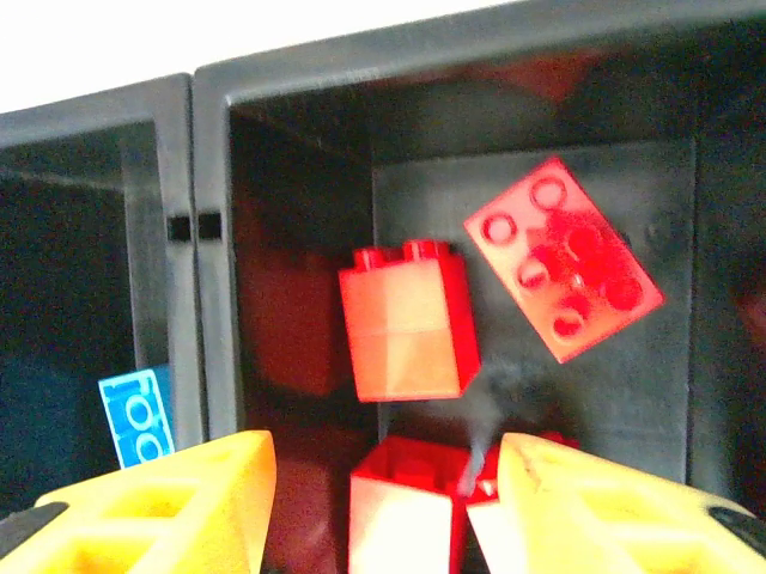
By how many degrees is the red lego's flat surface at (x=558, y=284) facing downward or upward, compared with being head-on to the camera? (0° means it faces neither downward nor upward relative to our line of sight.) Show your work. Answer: Normal (right, down, forward): x=-0.39, y=0.10, z=-0.92
Result: down by 5 deg
